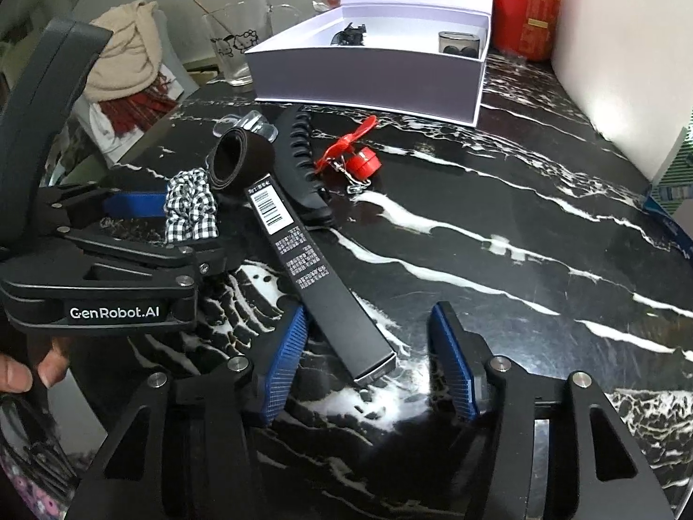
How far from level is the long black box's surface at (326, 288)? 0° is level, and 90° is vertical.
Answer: 1 deg
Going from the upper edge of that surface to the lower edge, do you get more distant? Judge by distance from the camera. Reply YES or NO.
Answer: NO
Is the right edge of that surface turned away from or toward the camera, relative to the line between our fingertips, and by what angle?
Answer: 5 deg toward
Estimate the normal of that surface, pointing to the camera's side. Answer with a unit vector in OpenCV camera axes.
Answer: x=-0.16, y=-0.50, z=-0.85
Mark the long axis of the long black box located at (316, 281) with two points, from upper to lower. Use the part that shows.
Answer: (257, 180) and (381, 376)
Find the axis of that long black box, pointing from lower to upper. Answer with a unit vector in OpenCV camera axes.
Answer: x=-0.51, y=-0.70, z=0.50
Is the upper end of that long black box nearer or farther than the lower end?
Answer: farther
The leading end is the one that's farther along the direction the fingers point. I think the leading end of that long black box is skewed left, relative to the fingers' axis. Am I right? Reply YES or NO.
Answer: YES
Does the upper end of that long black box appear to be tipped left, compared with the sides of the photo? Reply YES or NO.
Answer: YES
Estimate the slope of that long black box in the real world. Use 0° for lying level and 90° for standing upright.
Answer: 0 deg
